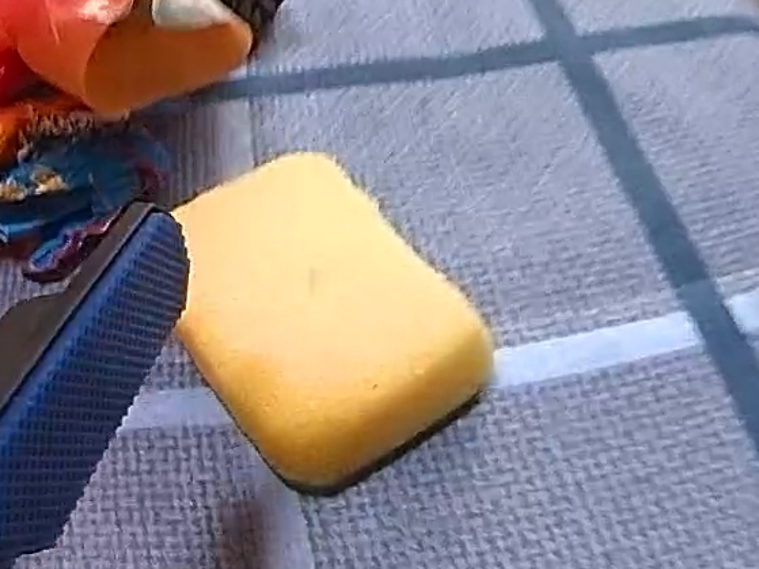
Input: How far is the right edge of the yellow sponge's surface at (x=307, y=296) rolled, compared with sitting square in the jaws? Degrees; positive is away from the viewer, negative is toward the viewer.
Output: 0
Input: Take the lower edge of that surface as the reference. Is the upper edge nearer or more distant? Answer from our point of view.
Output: more distant
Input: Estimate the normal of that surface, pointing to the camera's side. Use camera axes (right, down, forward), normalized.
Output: [-0.13, -0.51, -0.85]
